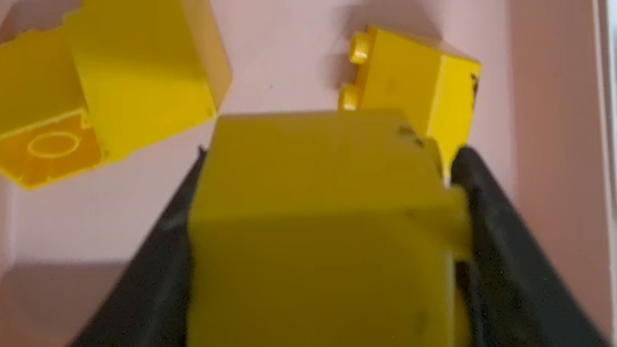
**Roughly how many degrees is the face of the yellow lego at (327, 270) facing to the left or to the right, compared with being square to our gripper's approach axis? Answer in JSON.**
{"direction": "right", "degrees": 4}

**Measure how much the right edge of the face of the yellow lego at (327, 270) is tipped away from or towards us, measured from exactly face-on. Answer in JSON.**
{"direction": "away", "degrees": 4}

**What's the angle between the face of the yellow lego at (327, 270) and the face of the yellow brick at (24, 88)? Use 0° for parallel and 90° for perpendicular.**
44°

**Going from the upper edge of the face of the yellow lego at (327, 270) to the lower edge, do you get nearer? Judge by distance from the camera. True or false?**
false

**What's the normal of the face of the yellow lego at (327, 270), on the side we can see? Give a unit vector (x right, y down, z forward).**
[0.02, 0.46, -0.89]

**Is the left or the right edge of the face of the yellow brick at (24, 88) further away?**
left

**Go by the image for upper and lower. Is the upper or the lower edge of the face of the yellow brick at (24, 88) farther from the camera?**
upper

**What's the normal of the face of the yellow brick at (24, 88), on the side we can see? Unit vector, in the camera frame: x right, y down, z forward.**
[-0.11, -0.28, -0.95]

